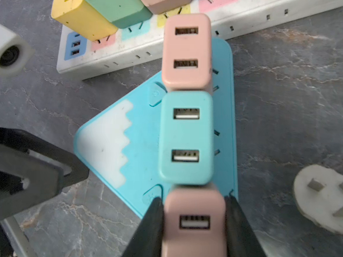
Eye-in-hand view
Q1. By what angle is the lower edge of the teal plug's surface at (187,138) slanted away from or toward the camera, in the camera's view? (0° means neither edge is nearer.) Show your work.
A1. Normal (right, down, forward): (-0.11, -0.16, -0.98)
Result: 7° toward the camera

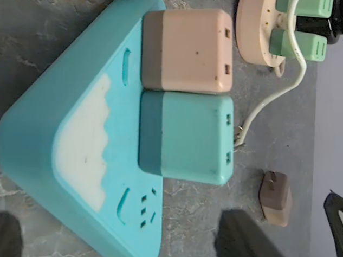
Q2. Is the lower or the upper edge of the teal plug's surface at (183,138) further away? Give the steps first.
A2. Normal (right, down, forward): (-0.18, 0.13, -0.98)
Result: the lower edge

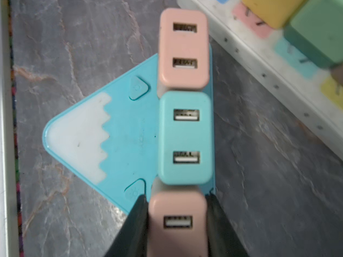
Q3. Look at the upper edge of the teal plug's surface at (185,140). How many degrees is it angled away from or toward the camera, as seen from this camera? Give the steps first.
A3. Normal (right, down, forward): (0.07, -0.08, -0.99)
Result: 1° away from the camera

